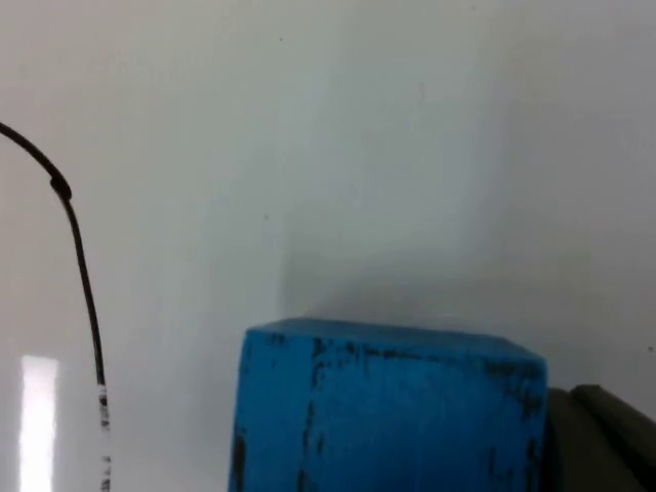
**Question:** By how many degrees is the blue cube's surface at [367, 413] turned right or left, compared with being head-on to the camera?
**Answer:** 6° left.

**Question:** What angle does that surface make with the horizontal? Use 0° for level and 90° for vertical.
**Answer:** 3°.

